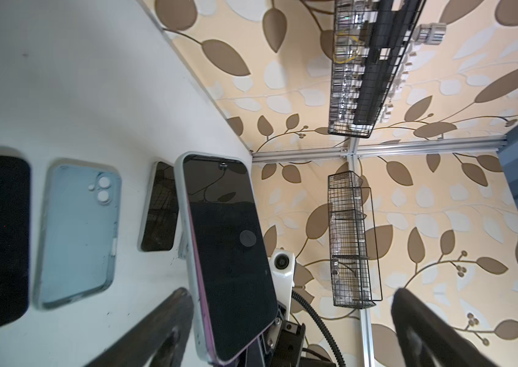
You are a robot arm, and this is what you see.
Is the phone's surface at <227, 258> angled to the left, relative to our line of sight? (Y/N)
N
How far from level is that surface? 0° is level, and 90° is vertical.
28 deg
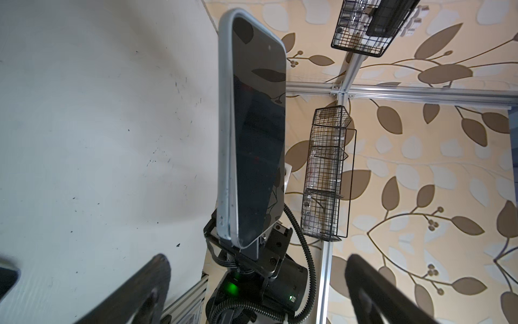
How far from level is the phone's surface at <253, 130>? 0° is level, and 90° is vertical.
25 deg
